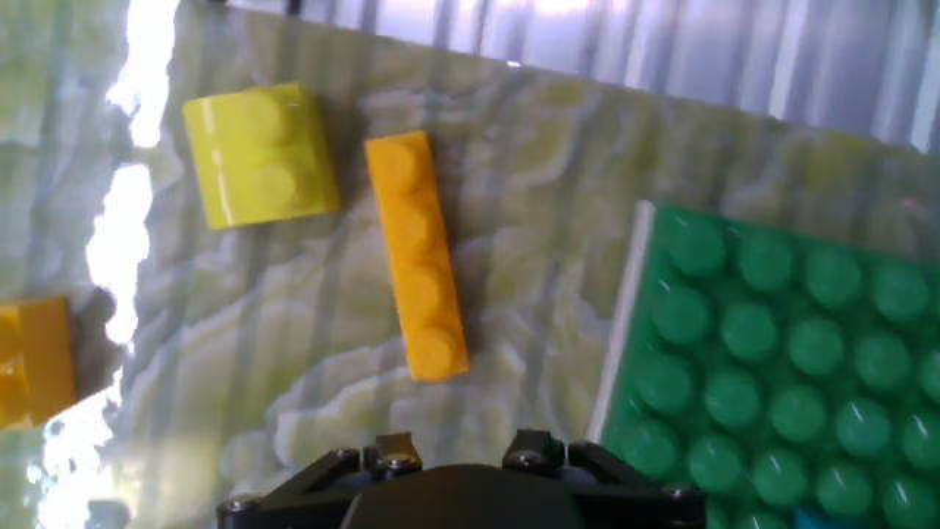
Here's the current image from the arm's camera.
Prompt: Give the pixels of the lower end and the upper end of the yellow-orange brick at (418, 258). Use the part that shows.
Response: (439, 380) and (396, 135)

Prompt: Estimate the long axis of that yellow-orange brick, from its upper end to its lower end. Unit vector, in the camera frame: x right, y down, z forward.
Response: [0.16, 0.98, 0.10]

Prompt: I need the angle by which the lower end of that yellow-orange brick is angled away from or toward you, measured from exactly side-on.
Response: away by 5 degrees

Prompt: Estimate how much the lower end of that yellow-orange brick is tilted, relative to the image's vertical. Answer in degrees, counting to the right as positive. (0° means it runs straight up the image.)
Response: 10

